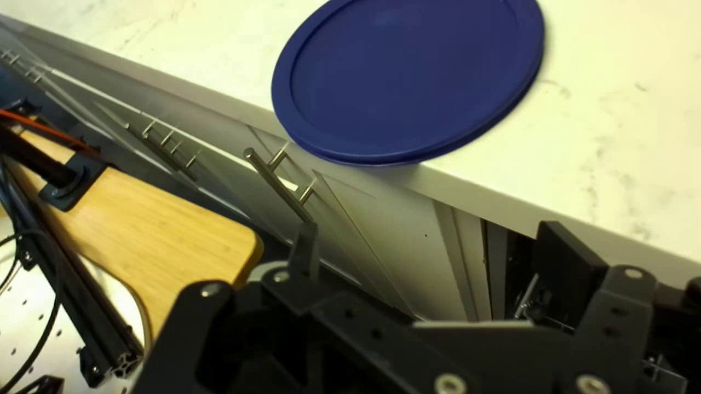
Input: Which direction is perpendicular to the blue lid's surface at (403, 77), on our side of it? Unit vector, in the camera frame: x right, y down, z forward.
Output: (-0.32, -0.51, -0.80)
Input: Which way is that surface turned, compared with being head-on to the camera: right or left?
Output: left
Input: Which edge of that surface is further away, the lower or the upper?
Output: upper
